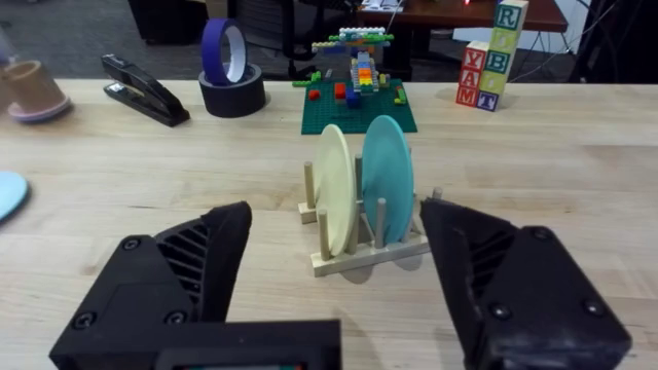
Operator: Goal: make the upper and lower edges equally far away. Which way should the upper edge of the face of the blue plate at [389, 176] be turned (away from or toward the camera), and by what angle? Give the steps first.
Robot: Normal (right, down, forward): x=-0.97, y=0.05, z=-0.24
Result: turn it away from the camera by 6°
